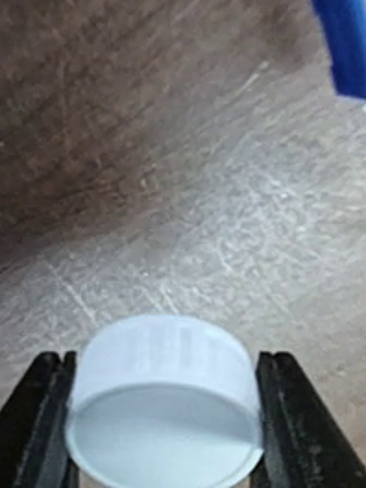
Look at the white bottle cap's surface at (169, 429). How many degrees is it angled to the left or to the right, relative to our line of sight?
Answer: to the left by 2°
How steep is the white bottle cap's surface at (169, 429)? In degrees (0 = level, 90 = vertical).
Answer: 13°
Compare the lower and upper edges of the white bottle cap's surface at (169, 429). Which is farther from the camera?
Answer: the lower edge
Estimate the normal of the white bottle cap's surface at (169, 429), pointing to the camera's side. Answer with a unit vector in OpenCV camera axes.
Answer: x=-0.01, y=0.50, z=-0.87
